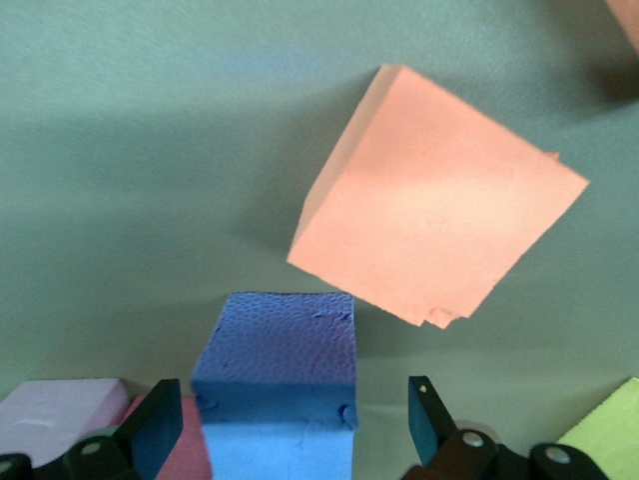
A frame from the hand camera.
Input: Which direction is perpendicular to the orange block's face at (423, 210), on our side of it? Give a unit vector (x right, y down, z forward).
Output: (-0.08, 0.40, -0.91)
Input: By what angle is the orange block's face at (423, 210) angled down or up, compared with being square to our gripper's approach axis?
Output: down by 17 deg
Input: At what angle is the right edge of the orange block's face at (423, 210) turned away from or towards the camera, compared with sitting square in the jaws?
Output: towards the camera by 5 deg
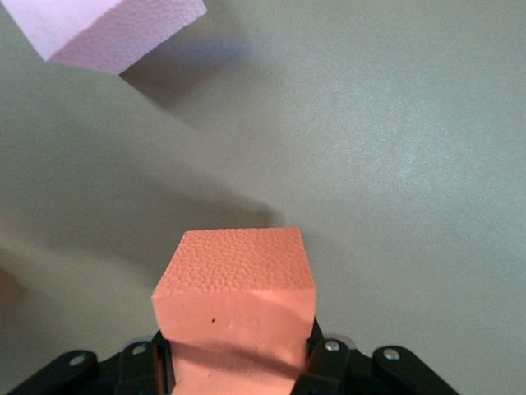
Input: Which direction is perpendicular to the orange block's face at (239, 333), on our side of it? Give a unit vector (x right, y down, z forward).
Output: (0.00, 0.30, -0.95)
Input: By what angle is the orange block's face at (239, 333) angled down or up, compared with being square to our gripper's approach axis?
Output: down by 11 deg
